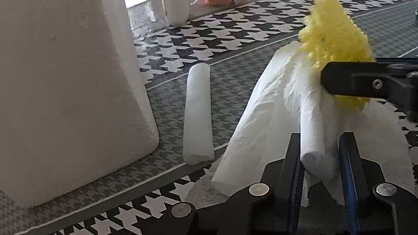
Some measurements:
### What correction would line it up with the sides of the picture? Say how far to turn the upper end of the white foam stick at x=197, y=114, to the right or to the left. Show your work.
Ends: upper x=199, y=63; lower x=199, y=165
Result: 0 degrees

